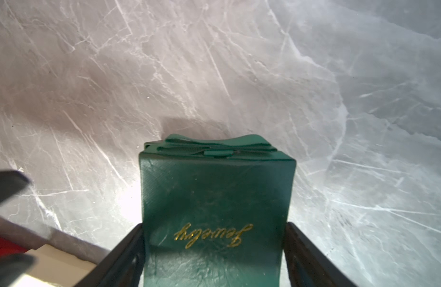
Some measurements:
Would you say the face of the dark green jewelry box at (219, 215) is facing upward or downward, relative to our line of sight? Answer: down
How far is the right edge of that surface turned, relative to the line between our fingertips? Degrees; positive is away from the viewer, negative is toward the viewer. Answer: 3
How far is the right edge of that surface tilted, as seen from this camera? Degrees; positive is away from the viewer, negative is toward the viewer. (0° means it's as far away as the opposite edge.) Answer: 4
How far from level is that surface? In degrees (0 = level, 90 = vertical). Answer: 9°
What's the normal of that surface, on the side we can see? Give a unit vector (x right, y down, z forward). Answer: (0.07, 0.17, -0.98)
